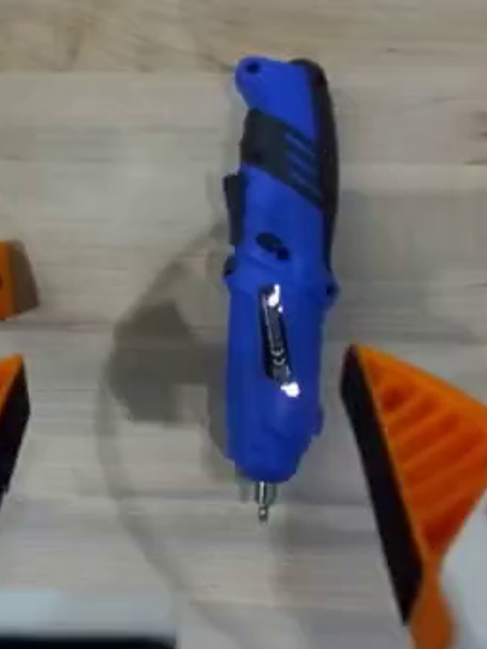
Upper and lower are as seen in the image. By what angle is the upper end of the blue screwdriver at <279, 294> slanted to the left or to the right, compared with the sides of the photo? 3° right
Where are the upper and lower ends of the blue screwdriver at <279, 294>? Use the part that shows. <292, 57> and <266, 520>
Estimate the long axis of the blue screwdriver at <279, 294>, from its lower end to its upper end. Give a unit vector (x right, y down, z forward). x=0.05, y=-1.00, z=-0.01
